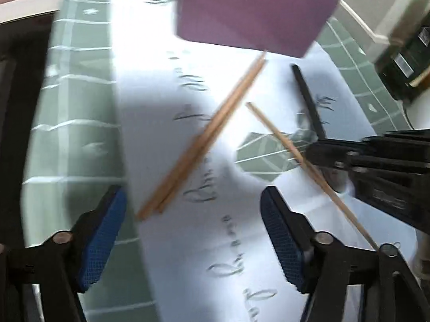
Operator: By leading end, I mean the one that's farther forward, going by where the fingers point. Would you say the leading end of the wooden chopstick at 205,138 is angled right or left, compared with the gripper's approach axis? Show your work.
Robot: Ends: upper 266,53; lower 143,221
Axis, lower to upper (right, down, forward): x=0.49, y=-0.74, z=0.45
Fingers: x=-0.10, y=-0.41, z=0.91
Result: Right.
